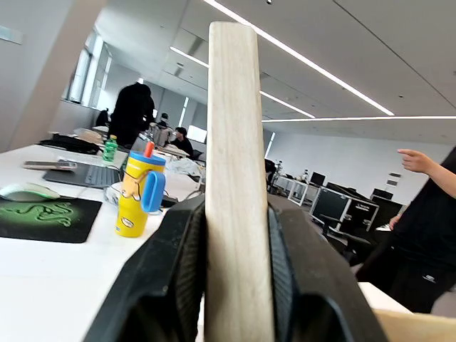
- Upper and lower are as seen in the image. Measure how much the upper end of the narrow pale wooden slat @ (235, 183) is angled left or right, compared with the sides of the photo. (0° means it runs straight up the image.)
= left by 1 degree
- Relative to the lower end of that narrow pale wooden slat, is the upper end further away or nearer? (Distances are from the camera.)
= further away
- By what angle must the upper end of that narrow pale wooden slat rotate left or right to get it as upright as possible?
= turn it right by 18 degrees
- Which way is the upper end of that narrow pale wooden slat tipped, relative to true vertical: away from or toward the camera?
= away from the camera
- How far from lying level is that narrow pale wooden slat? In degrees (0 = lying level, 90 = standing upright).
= 55 degrees
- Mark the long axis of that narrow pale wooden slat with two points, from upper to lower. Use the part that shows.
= (231, 22) and (239, 341)
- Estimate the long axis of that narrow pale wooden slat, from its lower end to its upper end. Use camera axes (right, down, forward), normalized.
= [-0.01, -0.91, 0.41]
